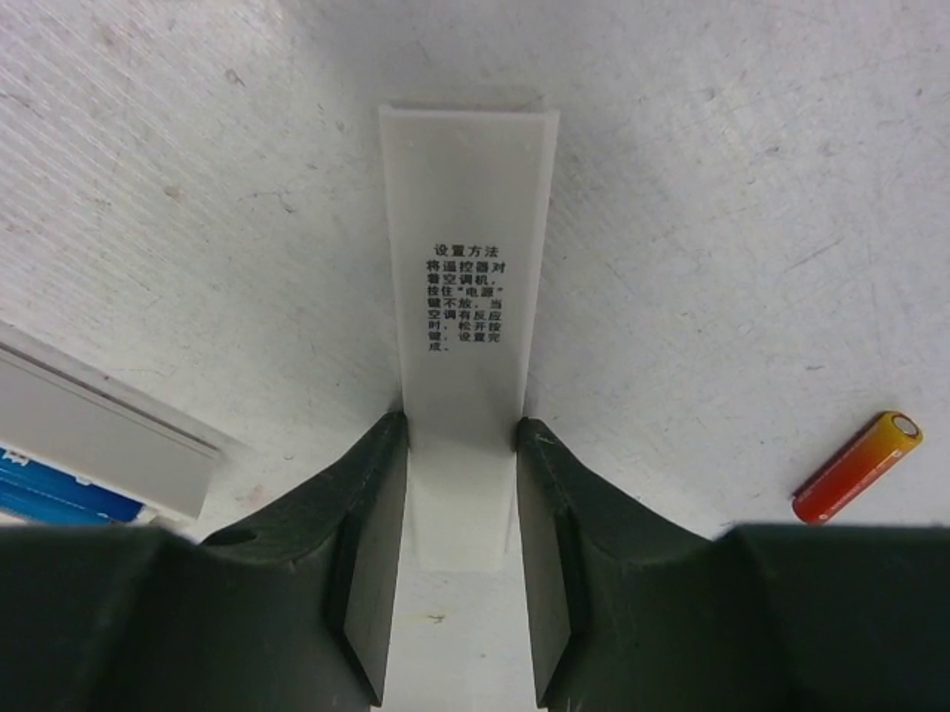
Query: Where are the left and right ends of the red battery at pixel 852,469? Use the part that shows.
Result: 797,518 and 910,418
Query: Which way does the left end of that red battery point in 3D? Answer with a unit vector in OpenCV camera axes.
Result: [-0.24, 0.72, 0.66]
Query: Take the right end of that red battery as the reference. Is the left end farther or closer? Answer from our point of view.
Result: Farther.
